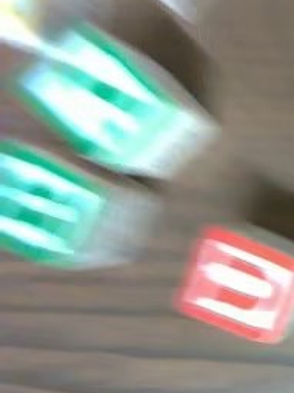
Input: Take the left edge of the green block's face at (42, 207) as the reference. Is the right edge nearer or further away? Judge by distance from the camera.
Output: nearer
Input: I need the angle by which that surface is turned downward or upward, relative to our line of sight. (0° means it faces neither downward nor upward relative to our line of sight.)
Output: downward by 2 deg
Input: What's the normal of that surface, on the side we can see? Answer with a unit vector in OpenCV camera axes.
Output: x=-0.49, y=0.00, z=-0.87
